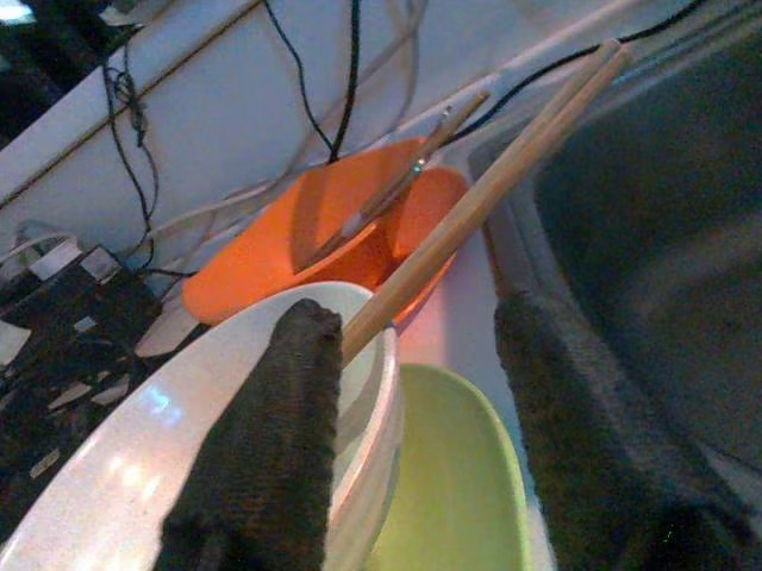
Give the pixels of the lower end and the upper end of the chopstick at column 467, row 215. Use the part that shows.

column 335, row 356 and column 623, row 47

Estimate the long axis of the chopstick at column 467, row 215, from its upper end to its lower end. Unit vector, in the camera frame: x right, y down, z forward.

(-0.65, 0.71, 0.25)

